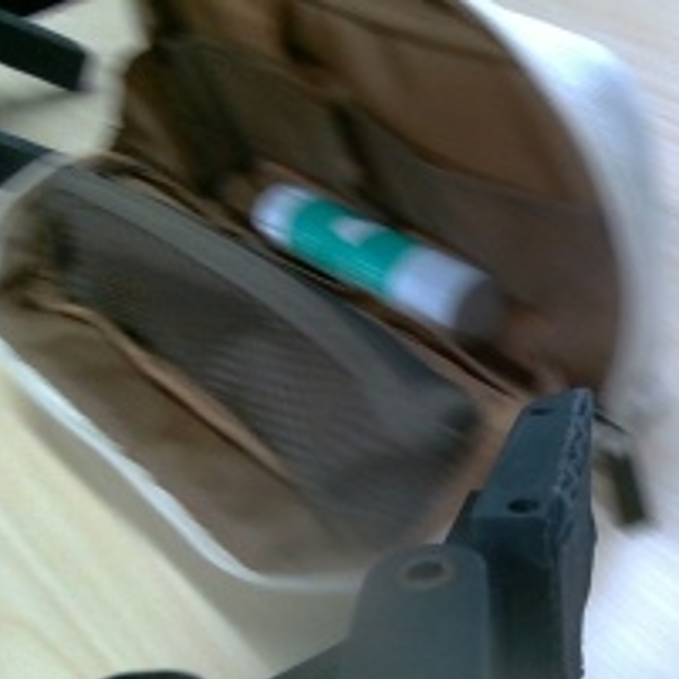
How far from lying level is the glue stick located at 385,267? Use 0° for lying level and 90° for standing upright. 2°
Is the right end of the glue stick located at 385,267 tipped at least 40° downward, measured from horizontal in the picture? No
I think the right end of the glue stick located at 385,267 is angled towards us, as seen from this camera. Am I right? Yes
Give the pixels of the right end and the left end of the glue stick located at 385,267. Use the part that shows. 499,326 and 257,200
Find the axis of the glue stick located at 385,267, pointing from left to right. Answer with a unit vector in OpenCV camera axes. (0.56, 0.37, -0.74)
